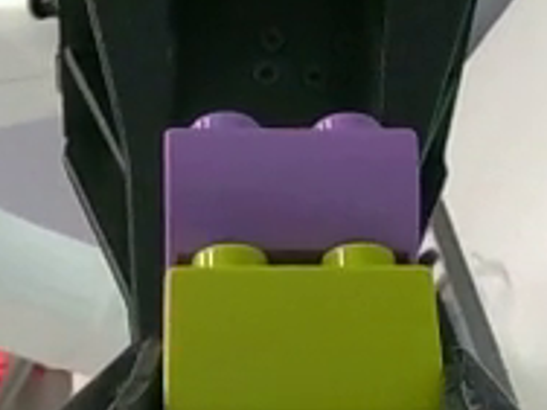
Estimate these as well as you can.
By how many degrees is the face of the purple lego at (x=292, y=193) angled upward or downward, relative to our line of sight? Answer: 9 degrees up.
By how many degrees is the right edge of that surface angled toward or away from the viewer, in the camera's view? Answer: 4 degrees away.
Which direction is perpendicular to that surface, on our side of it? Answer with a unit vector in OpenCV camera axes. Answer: (0.05, -0.15, -0.99)
